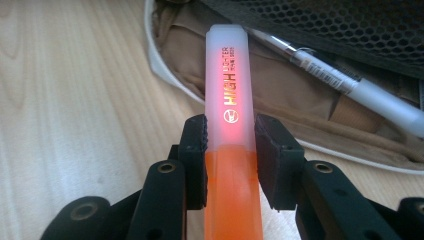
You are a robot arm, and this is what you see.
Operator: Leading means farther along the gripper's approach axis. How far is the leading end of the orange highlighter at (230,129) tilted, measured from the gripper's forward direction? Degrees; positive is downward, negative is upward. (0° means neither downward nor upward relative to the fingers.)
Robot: -45
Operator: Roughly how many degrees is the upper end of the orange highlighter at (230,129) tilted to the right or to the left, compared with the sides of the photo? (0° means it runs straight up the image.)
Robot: 2° left
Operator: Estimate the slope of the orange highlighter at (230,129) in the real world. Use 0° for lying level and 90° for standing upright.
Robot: 7°
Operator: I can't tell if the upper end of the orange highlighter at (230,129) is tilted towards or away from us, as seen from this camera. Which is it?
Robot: Away
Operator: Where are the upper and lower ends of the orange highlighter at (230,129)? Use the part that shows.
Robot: (225,24) and (234,239)
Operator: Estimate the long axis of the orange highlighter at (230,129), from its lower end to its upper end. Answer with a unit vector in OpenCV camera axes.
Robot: [0.00, -0.89, 0.45]
